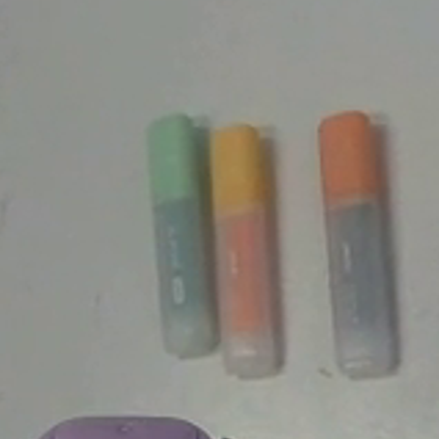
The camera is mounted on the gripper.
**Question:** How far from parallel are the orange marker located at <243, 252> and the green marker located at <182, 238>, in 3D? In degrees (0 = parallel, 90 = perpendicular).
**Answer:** 2 deg

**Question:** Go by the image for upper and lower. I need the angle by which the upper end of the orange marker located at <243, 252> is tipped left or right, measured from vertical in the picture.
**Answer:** Left by 4 deg

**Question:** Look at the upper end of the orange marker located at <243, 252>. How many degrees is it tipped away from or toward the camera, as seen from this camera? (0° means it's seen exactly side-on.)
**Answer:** Away by 18 deg

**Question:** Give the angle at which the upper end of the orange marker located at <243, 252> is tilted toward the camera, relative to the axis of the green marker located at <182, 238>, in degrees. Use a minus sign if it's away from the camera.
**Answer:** 2

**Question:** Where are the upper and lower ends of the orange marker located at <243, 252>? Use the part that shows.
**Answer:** <235, 125> and <252, 377>

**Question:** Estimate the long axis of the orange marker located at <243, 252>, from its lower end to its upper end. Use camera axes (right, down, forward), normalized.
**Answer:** (-0.06, -0.94, 0.33)

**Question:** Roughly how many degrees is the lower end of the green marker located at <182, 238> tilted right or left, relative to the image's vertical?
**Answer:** Right by 3 deg

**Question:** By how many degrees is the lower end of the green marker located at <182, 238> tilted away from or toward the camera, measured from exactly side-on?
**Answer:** Toward by 21 deg

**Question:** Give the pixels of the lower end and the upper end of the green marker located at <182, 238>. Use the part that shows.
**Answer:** <188, 357> and <176, 116>

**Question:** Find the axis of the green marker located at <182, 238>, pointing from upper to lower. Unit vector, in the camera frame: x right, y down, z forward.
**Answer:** (0.06, 0.93, -0.36)

